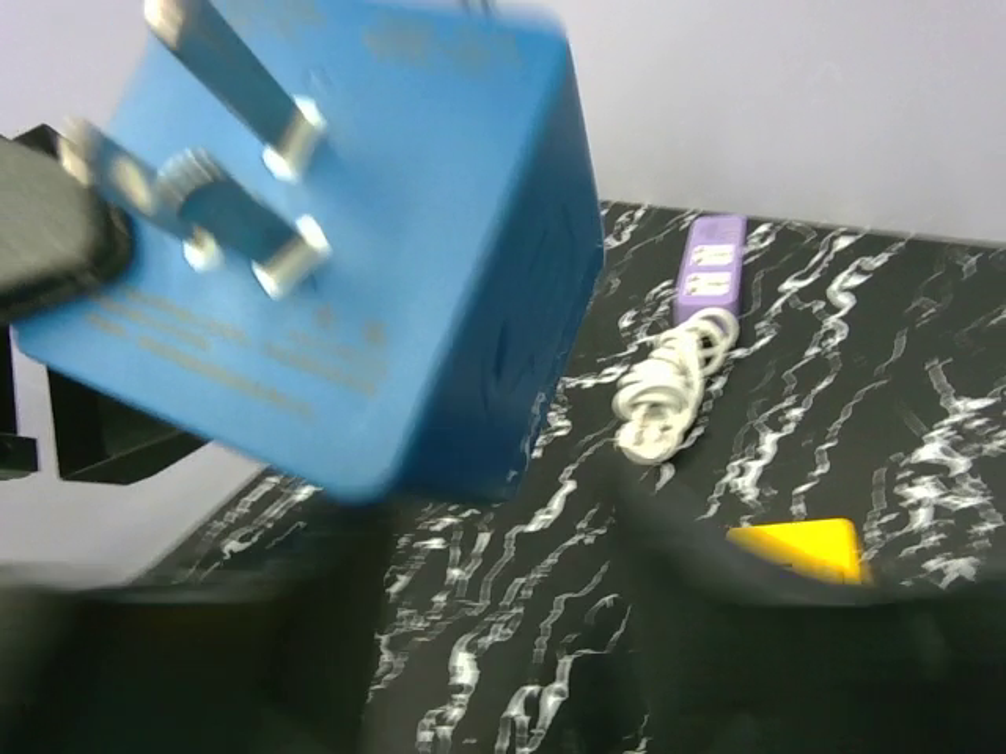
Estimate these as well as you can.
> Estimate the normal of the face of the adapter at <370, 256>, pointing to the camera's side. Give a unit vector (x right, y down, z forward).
(-0.23, -0.22, -0.95)
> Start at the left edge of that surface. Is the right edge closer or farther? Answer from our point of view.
closer
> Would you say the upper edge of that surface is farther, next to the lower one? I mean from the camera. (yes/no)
yes
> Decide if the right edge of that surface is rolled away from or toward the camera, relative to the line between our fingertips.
toward
